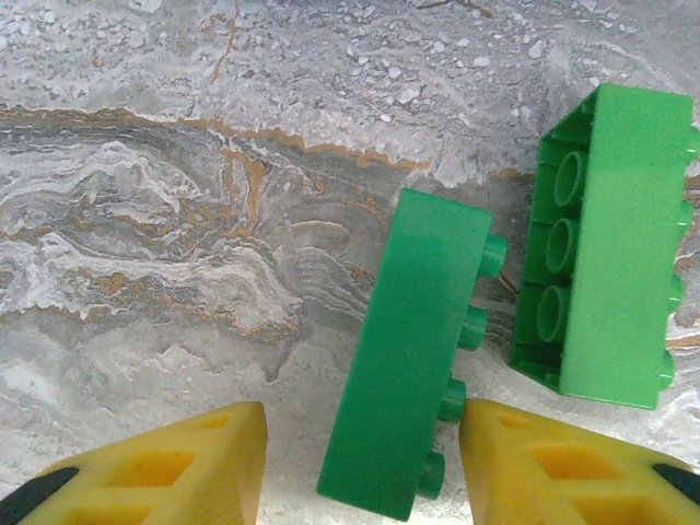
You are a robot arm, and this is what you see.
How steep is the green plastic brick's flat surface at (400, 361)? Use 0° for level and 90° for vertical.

2 deg

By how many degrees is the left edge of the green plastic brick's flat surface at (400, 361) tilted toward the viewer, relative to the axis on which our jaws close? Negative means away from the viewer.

-3

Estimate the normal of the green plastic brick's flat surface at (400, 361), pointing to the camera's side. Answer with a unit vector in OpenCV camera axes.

x=-0.08, y=-0.05, z=-1.00

